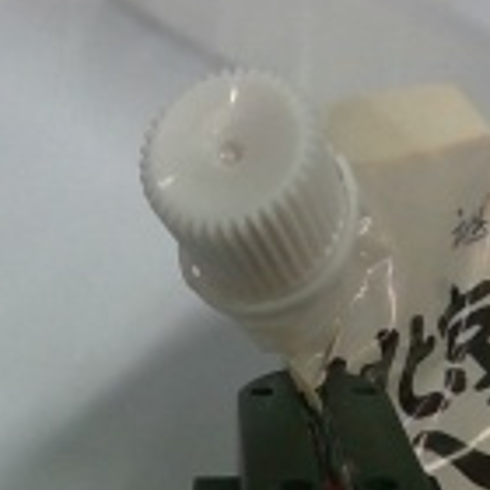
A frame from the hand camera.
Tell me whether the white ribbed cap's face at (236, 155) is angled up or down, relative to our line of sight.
Up
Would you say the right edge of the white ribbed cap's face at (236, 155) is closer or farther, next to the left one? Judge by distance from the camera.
Closer
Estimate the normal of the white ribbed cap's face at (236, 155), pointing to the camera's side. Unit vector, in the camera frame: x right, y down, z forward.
x=-0.15, y=-0.42, z=-0.89
